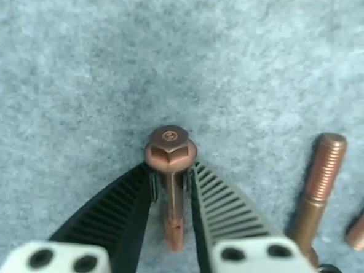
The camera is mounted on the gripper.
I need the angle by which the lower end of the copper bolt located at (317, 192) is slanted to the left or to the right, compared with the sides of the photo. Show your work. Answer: Ends: lower (296, 251); upper (337, 134)
Result: 19° left
